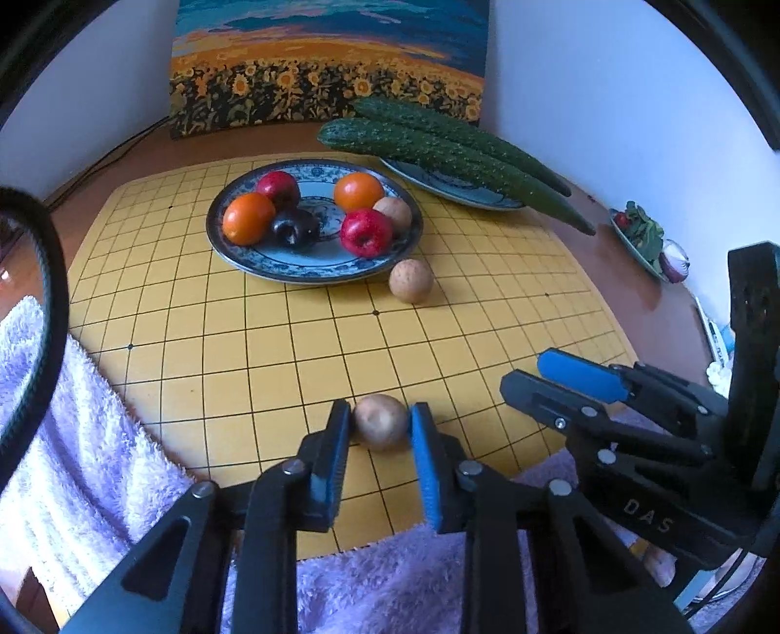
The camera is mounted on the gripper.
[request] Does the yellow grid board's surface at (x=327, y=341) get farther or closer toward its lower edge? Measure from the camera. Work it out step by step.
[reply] Normal (right, down, forward): [0.22, -0.58, -0.78]
Result: closer
